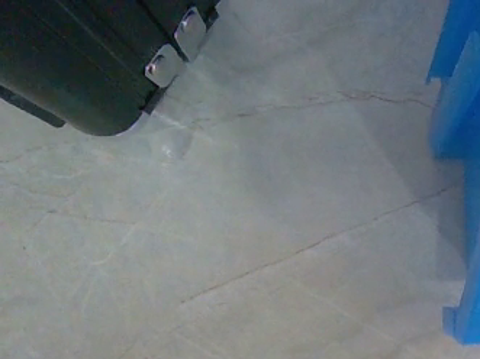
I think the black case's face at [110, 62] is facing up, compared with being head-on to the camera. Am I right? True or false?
false
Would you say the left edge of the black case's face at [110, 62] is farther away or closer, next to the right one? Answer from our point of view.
closer
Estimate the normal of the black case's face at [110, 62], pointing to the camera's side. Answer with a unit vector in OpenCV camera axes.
x=0.77, y=0.58, z=-0.27
